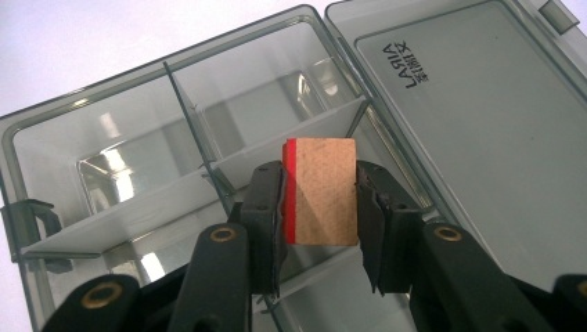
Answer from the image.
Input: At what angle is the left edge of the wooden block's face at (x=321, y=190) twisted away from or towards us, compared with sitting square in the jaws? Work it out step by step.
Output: Normal (right, down, forward): x=0.02, y=-0.11, z=-0.99
Line between the fingertips: x=1.00, y=0.01, z=0.01
Result: 1° towards
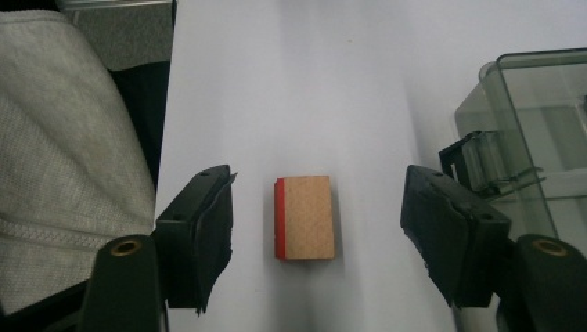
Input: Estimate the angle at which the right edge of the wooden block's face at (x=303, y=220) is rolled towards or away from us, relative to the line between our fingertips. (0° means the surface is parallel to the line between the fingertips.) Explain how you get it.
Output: Normal (right, down, forward): x=-0.07, y=-0.34, z=-0.94
Line between the fingertips: x=1.00, y=0.01, z=0.01
Result: 4° towards
